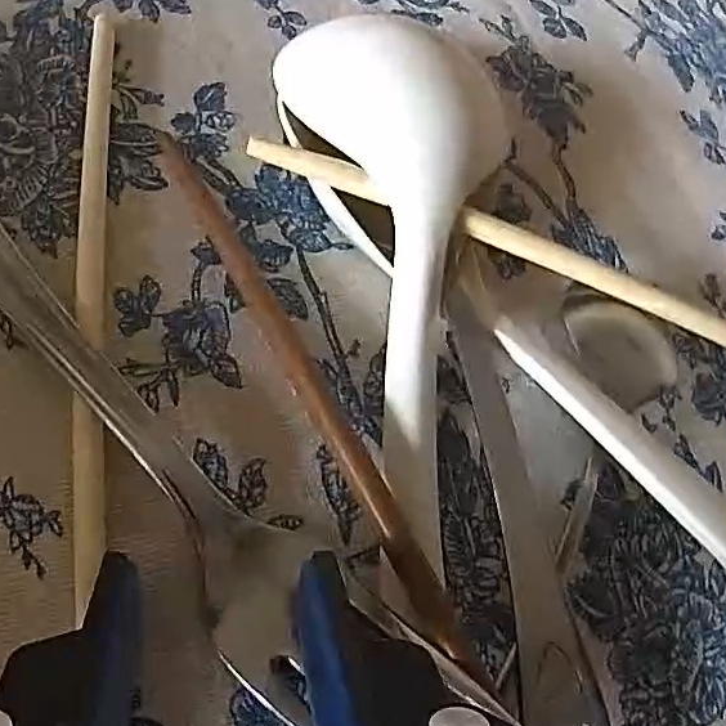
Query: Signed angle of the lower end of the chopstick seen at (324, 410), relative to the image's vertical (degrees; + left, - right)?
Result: -30
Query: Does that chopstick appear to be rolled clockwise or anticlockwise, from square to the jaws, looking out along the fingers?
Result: Anticlockwise.
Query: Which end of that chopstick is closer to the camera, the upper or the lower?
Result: Lower.
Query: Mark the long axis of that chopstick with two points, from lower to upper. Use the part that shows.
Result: (478, 689) and (162, 133)
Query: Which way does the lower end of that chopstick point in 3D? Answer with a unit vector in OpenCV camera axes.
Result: [0.49, 0.81, -0.31]
